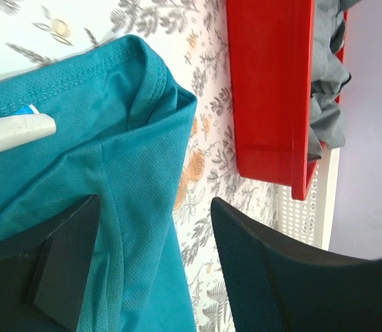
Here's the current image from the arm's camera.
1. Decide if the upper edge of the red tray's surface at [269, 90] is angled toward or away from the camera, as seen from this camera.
Toward the camera.
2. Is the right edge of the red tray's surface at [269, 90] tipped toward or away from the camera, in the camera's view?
Toward the camera.
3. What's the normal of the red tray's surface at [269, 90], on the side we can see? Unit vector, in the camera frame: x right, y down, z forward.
(-0.64, 0.38, -0.67)
